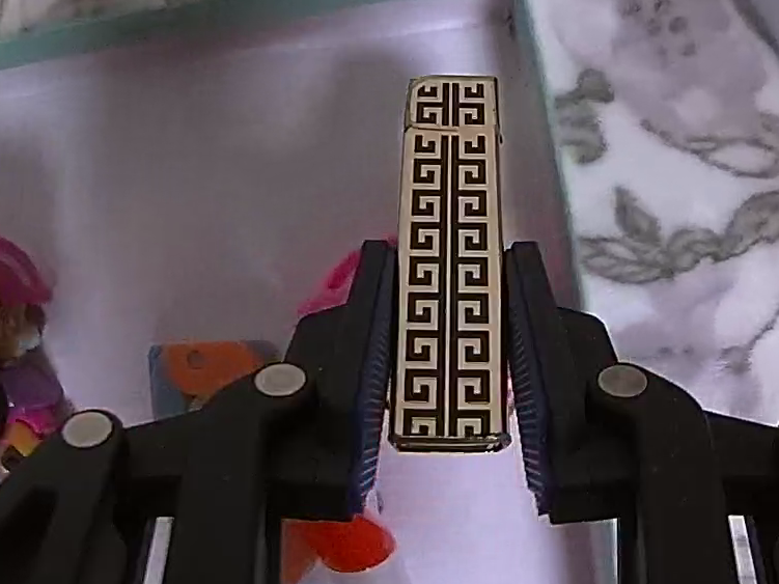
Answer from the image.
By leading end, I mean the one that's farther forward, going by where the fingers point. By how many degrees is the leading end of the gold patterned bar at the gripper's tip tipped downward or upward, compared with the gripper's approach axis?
35 degrees upward
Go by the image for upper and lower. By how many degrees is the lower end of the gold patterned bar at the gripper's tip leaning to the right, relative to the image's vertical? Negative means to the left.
-2
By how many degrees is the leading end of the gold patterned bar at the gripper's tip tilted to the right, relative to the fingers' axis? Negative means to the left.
2
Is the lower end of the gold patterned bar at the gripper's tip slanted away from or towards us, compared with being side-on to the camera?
Towards us
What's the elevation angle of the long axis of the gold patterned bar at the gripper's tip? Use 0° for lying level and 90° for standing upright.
17 degrees
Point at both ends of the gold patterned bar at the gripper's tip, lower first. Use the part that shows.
(442, 452) and (452, 76)
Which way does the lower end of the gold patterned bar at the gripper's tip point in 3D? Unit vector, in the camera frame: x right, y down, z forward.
(-0.07, 0.93, -0.37)
